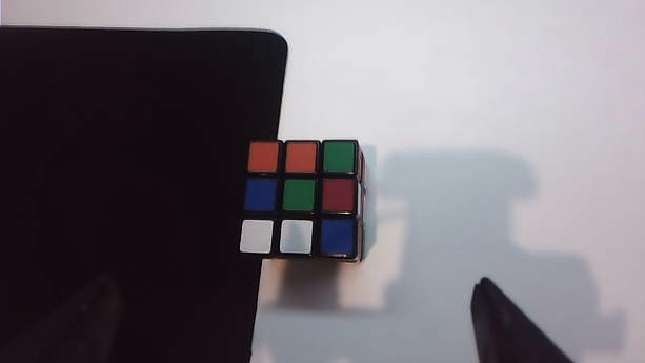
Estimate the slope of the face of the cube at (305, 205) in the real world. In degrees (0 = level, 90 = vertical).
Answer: 0 degrees.
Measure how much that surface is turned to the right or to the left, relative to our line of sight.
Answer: Left by 11 degrees.
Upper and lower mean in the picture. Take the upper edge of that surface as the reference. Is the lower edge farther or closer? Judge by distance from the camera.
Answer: Closer.
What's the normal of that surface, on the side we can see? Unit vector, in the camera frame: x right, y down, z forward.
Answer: (-0.16, -0.19, -0.97)
